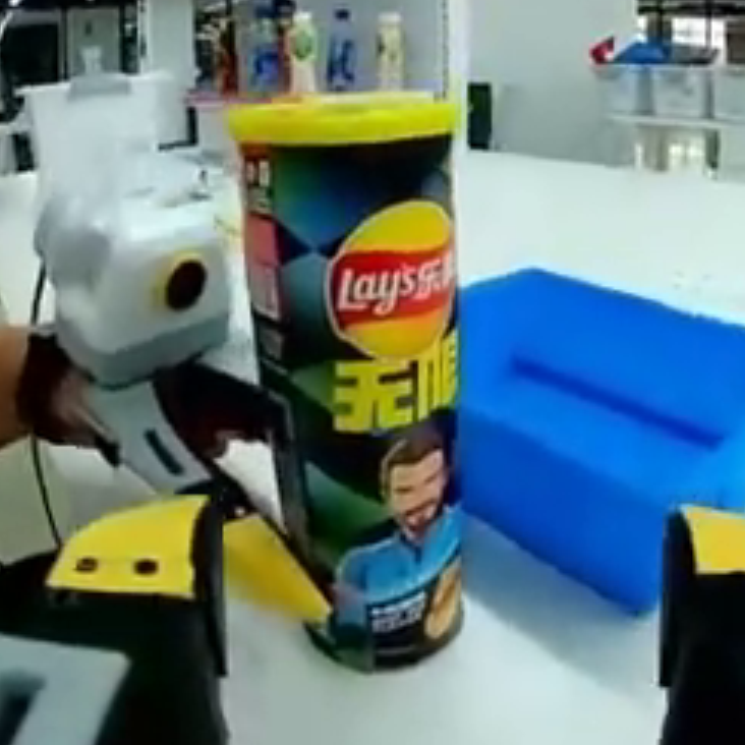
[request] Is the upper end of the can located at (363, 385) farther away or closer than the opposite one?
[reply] closer
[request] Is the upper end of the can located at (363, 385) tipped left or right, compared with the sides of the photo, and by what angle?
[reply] 6 degrees left
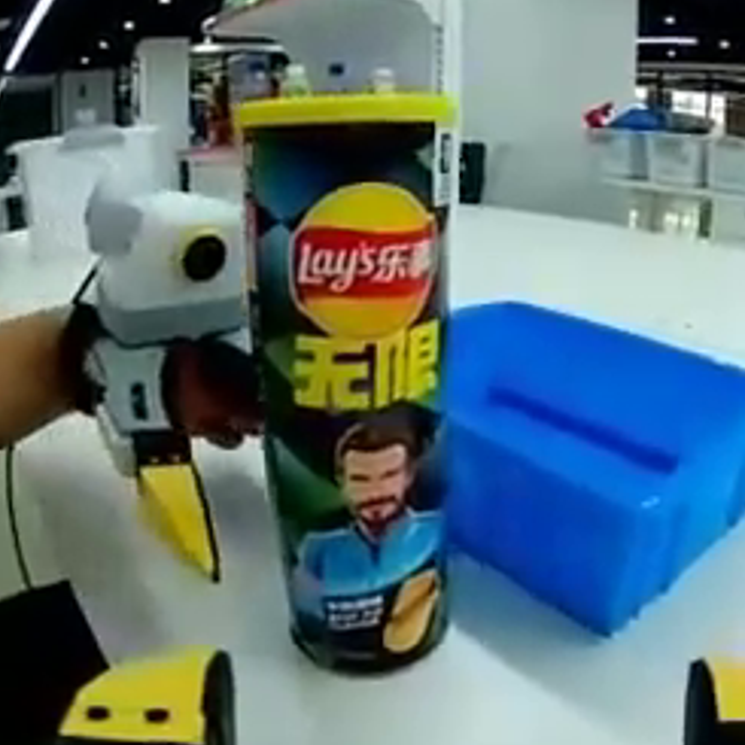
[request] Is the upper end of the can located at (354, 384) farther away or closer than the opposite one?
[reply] closer
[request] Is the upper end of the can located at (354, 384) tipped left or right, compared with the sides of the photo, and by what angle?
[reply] 3 degrees left
